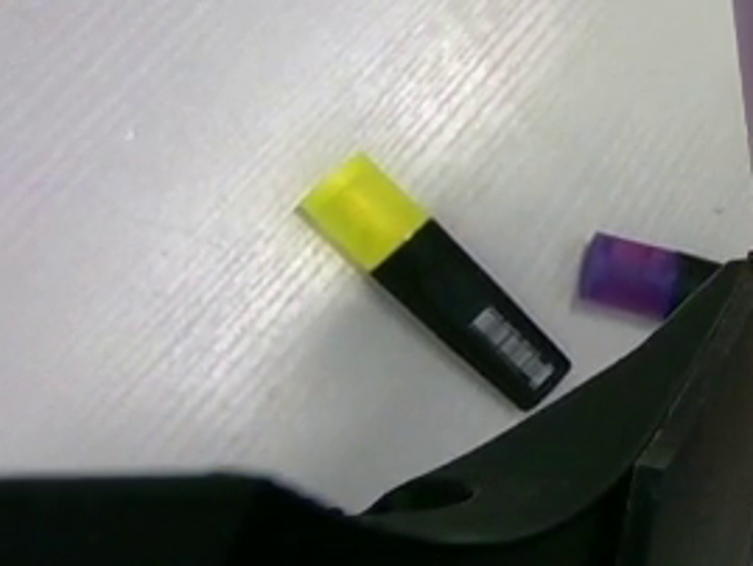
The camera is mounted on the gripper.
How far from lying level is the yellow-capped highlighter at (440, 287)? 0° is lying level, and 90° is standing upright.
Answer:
1°
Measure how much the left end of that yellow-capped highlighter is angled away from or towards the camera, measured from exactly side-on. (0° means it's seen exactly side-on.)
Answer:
4° towards
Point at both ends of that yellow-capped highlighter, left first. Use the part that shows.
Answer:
(324, 179) and (551, 389)
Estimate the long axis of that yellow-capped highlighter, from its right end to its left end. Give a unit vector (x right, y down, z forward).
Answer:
[-0.71, -0.70, -0.03]
